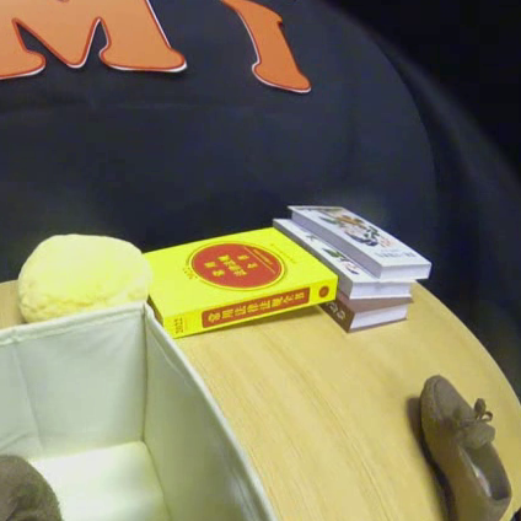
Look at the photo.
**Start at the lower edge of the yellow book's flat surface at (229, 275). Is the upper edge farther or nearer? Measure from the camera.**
farther

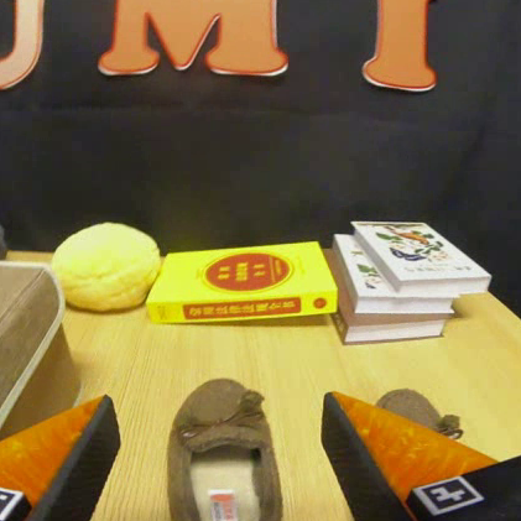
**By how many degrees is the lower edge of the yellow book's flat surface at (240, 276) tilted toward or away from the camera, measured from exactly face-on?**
toward by 59 degrees

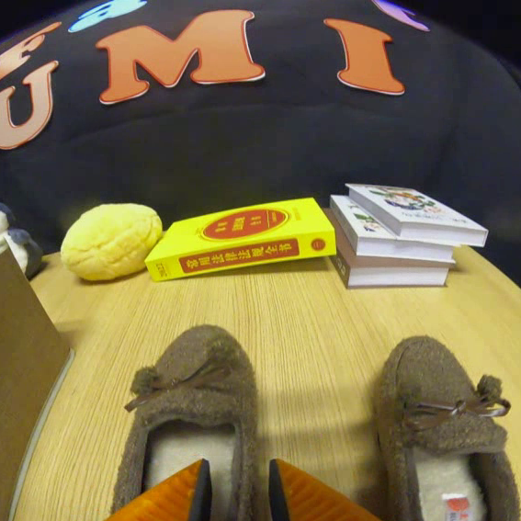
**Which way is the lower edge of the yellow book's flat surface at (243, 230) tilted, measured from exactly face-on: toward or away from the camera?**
toward

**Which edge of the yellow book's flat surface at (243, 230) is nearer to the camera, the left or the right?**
right

